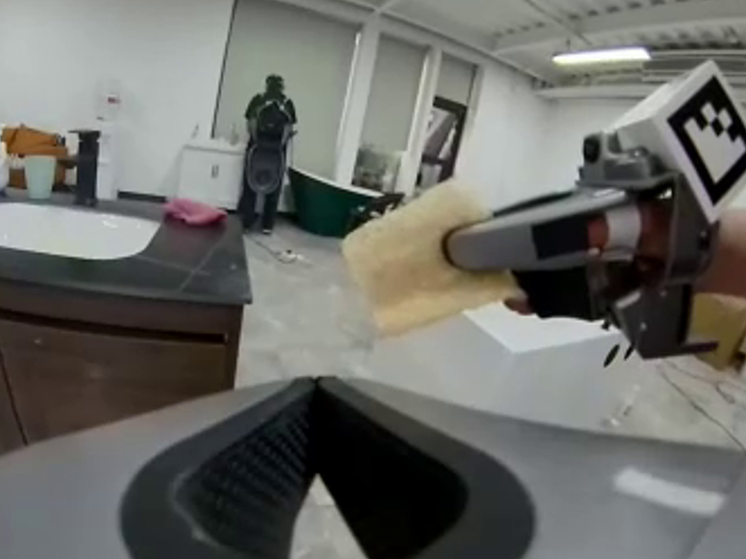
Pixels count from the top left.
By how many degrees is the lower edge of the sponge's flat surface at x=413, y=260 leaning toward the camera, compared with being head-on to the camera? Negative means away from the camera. -5
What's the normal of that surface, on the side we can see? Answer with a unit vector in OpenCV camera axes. x=-0.16, y=0.13, z=-0.98
